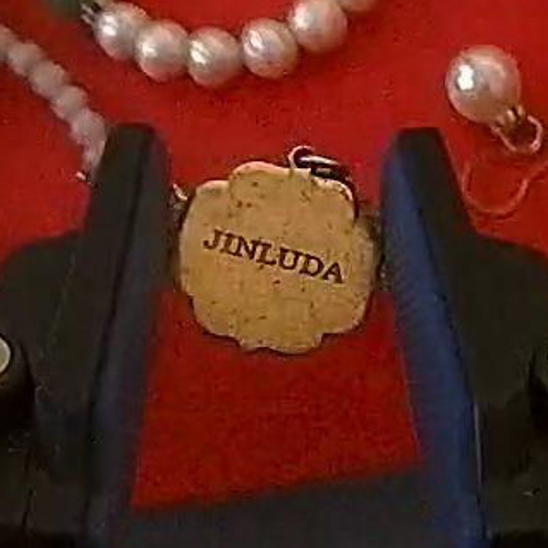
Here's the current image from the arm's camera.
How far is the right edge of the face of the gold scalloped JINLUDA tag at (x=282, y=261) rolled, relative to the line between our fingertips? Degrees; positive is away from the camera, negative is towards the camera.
-5
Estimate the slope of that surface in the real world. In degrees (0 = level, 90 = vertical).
11 degrees.
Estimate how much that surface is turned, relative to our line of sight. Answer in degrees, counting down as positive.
-4
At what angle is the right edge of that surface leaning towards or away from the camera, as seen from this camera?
Towards by 4 degrees.
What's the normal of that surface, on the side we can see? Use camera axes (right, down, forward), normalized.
(-0.07, -0.06, -1.00)
